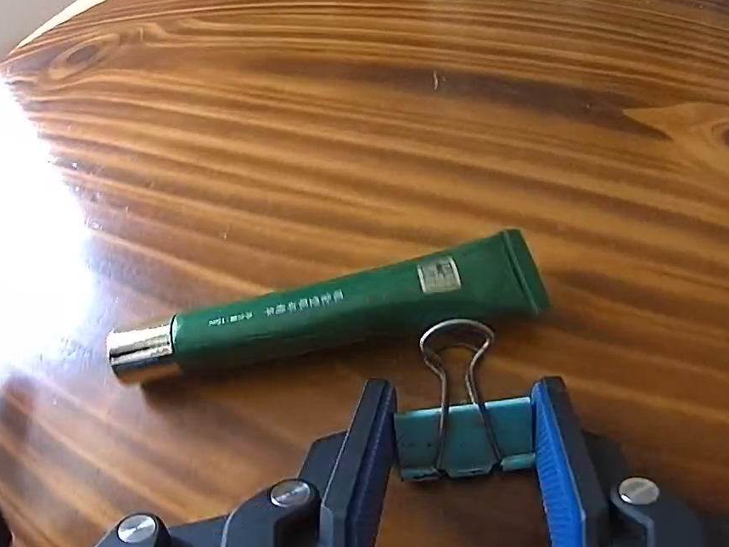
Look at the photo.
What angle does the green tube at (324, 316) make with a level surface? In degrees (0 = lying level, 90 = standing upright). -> 1 degree.
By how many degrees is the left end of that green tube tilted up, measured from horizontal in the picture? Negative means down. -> -13
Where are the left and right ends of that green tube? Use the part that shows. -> (110, 363) and (540, 265)
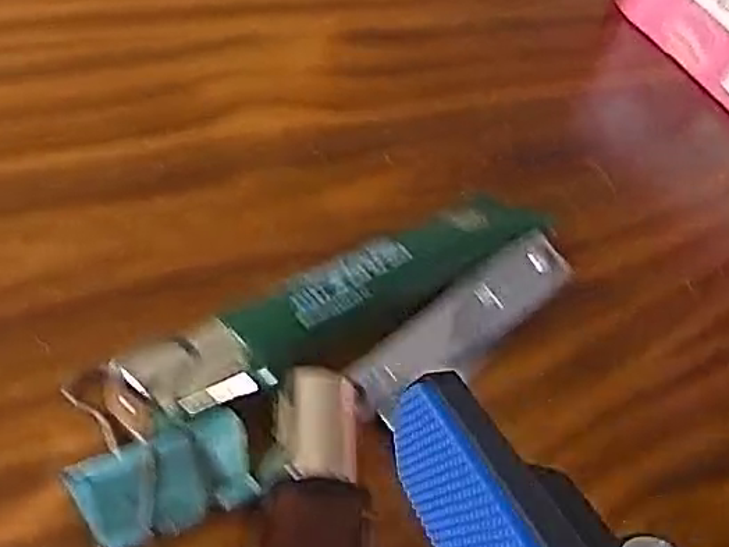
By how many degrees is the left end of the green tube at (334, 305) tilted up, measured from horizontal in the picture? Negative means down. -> -27
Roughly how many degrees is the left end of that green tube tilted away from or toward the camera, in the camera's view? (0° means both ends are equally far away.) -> Toward by 39 degrees.
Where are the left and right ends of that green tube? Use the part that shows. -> (124, 405) and (536, 193)
